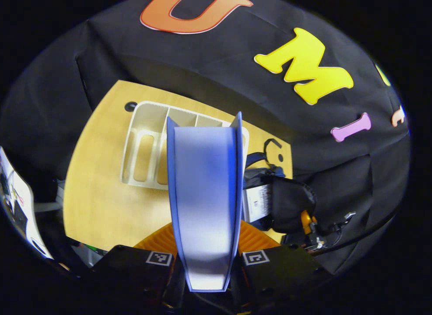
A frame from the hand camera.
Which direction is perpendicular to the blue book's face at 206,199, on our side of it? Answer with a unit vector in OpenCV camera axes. (0.10, -0.03, -0.99)
